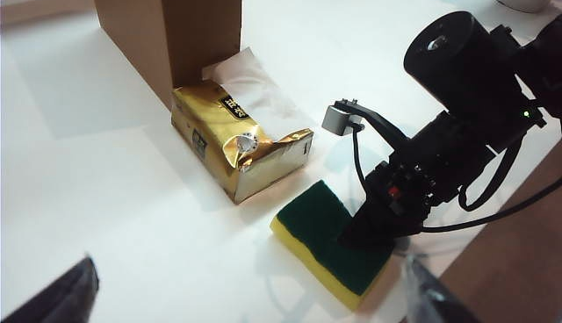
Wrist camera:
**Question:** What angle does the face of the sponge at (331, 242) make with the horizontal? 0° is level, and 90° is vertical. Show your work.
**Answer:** Normal (right, down, forward): (0.11, -0.62, -0.77)
Up: (0.13, -0.64, -0.76)
Result: 1°

